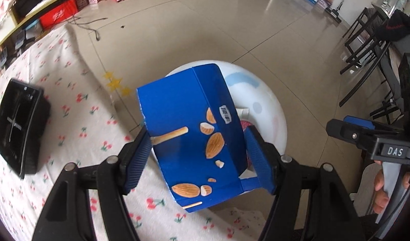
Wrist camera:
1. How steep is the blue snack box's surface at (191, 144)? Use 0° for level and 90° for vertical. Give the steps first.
Normal (right, down, forward): x=-0.04, y=-0.03, z=-1.00
Up: x=0.20, y=-0.35, z=-0.92
Result: 23°
